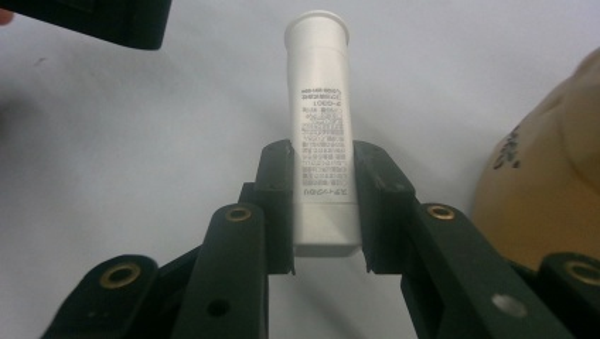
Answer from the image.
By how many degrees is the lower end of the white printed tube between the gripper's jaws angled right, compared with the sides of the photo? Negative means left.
4

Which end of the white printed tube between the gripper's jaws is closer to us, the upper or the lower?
the lower end

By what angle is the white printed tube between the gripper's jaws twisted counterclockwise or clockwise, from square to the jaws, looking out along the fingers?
counterclockwise by 3 degrees

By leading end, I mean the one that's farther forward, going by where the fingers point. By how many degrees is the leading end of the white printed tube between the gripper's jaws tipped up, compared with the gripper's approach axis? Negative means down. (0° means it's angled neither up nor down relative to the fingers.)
53

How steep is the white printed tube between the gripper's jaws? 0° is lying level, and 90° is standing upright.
13 degrees

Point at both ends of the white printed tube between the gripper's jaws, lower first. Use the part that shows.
(330, 256) and (313, 11)

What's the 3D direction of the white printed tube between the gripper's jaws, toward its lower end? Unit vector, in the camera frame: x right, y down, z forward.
[0.04, 0.94, -0.33]

